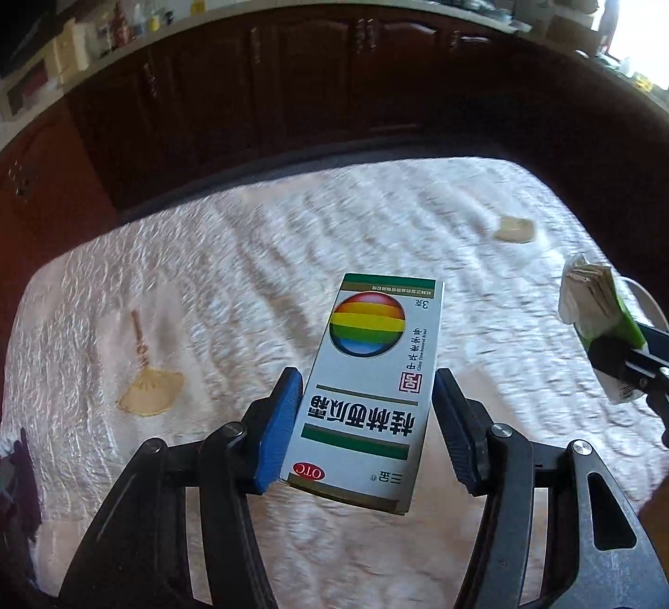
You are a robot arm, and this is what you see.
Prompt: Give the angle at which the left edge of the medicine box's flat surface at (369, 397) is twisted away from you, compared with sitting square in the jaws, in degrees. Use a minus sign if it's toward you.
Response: 8

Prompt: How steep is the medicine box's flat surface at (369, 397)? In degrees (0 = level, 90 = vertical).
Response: 11 degrees

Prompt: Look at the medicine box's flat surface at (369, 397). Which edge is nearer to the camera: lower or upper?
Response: the lower edge

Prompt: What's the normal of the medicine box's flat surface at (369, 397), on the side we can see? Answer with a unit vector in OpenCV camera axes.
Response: x=-0.21, y=-0.59, z=-0.78

